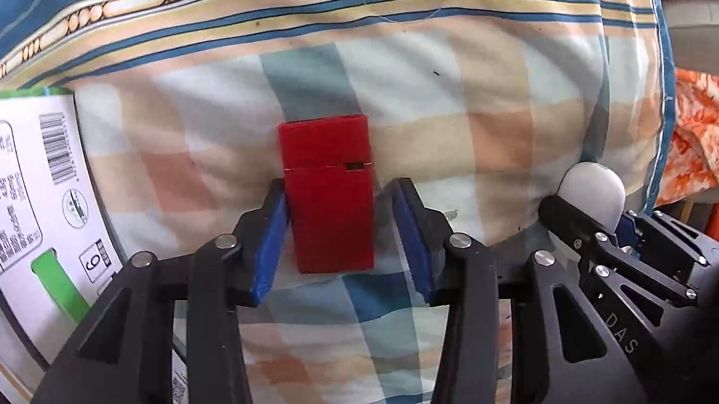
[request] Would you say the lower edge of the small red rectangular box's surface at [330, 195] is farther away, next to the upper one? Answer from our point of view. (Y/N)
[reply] Y
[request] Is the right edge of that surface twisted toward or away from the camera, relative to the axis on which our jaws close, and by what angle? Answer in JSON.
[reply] {"direction": "none", "degrees": 0}
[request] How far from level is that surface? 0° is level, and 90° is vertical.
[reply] 4°.
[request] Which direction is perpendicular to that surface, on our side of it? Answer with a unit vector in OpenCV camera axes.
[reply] (0.08, 0.43, -0.90)
